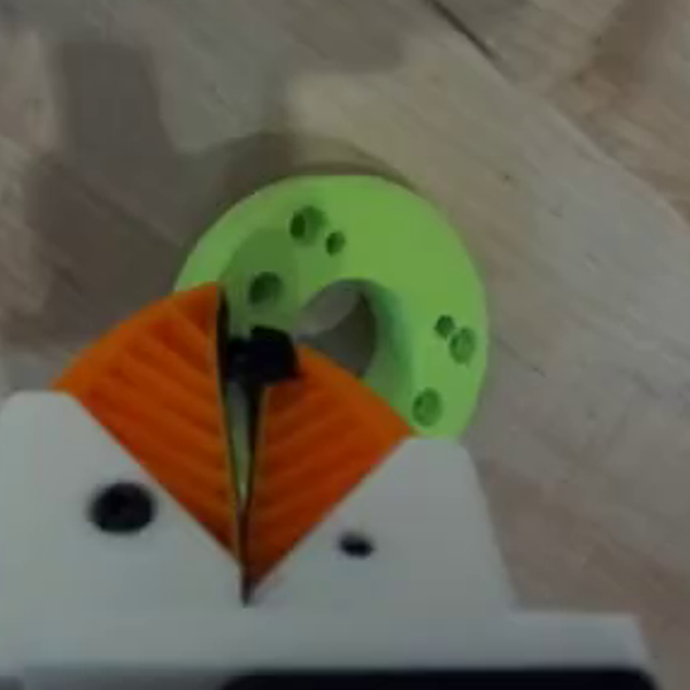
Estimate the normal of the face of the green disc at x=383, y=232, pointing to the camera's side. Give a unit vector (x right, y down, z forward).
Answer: [0.32, 0.35, -0.88]
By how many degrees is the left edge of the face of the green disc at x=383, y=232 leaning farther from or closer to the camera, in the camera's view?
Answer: 22 degrees closer
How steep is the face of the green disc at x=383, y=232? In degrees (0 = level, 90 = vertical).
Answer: 1 degree
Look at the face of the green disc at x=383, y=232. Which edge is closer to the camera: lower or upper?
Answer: upper
